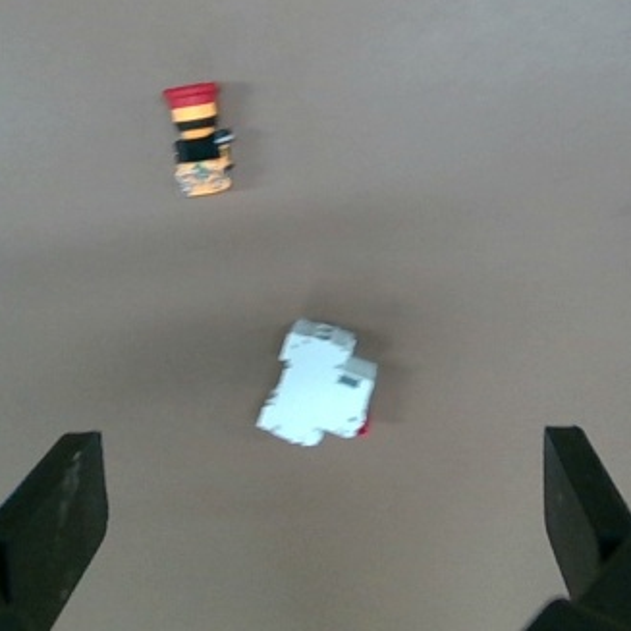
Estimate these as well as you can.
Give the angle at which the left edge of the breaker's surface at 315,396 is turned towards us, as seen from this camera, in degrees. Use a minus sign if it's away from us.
-9
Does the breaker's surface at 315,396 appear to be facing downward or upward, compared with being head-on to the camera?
downward
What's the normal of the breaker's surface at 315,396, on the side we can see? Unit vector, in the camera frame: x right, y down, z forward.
[-0.14, 0.27, -0.95]
